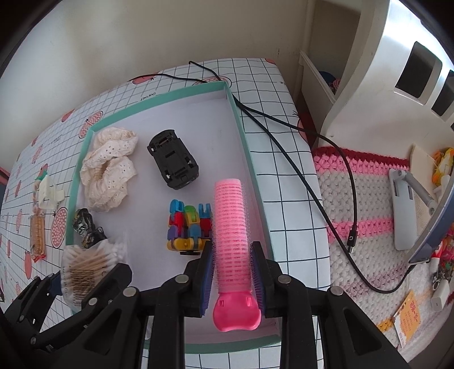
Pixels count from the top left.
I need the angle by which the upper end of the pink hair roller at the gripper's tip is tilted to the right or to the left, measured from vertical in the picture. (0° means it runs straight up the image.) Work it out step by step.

Ends: upper (226, 179); lower (238, 331)
Result: Left by 4°.

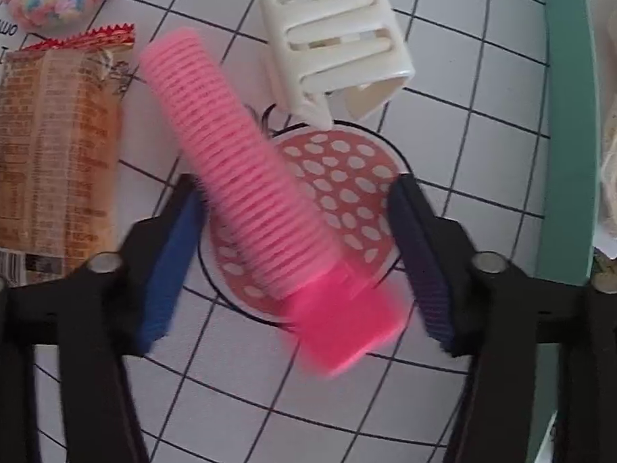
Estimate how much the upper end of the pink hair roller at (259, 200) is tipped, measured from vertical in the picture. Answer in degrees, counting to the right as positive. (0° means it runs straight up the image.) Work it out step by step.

Ends: upper (163, 35); lower (367, 356)
Result: -32

